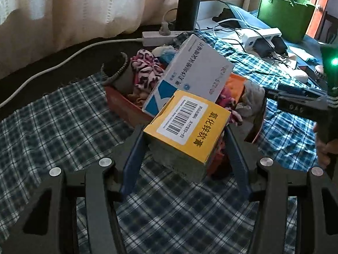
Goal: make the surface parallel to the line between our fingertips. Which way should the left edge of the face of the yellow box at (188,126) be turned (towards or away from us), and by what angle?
Turn it away from us by 2 degrees.
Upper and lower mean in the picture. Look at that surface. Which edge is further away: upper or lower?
Upper.
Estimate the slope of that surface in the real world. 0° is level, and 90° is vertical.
7 degrees.
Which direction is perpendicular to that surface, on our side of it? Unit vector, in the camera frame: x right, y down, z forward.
[-0.03, -0.54, -0.84]
